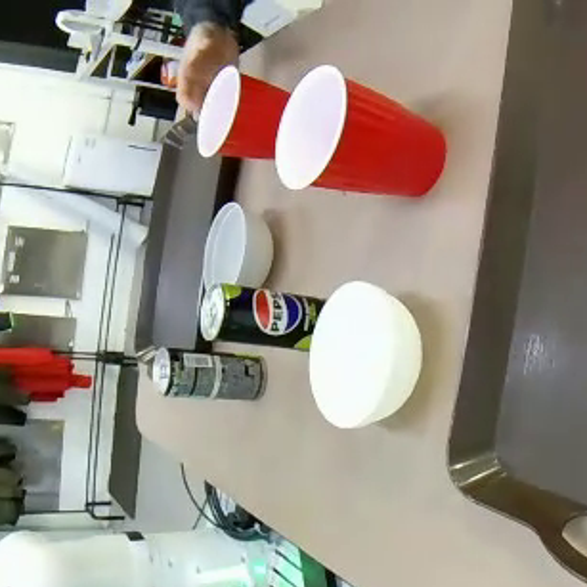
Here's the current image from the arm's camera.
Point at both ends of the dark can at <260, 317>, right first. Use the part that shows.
<321, 325> and <200, 311>
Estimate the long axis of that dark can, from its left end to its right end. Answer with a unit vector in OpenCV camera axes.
x=0.91, y=0.13, z=0.38
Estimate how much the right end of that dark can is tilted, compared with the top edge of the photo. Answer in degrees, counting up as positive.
-7
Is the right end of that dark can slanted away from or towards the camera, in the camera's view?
Away from the camera
